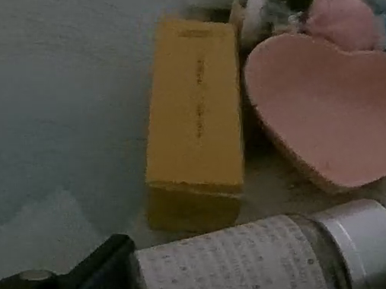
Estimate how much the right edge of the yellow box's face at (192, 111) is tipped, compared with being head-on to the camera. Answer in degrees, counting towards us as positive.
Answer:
-3
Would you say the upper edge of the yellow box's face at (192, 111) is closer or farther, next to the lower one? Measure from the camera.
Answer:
farther
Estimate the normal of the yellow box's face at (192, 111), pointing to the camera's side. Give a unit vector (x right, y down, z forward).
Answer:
[0.04, -0.56, -0.83]
